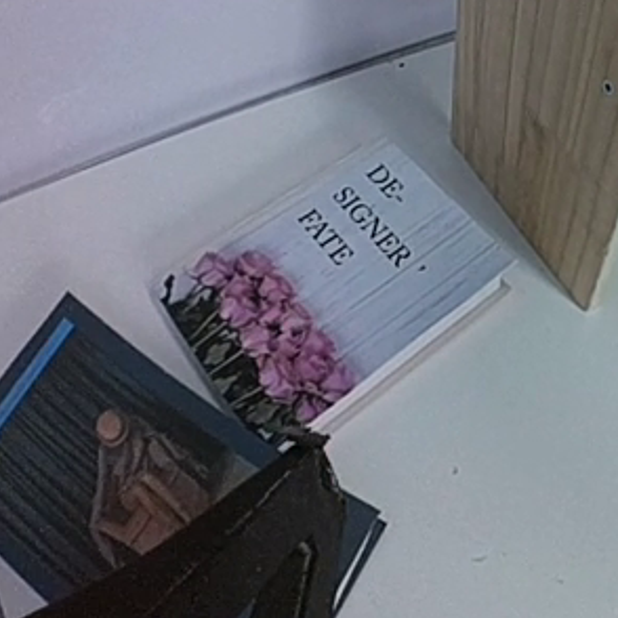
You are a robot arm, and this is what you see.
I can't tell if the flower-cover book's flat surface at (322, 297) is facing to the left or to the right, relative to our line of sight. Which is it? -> Left
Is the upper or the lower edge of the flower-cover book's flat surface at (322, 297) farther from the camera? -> The upper edge
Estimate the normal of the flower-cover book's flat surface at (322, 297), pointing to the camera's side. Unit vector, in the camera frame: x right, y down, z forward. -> (-0.16, -0.47, -0.87)
